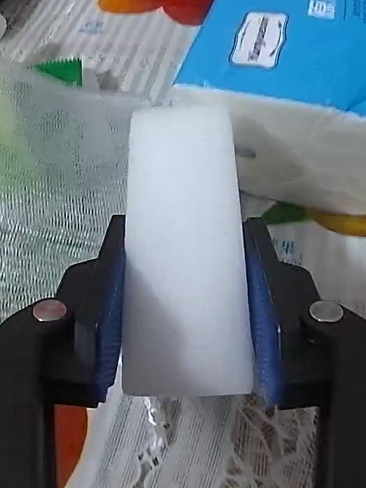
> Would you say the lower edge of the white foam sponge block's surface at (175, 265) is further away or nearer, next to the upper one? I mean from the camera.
nearer
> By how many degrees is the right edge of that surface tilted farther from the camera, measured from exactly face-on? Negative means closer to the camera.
-4
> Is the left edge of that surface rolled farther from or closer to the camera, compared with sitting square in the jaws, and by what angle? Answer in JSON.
{"direction": "farther", "degrees": 2}
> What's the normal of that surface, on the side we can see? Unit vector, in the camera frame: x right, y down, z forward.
[-0.05, -0.35, -0.94]
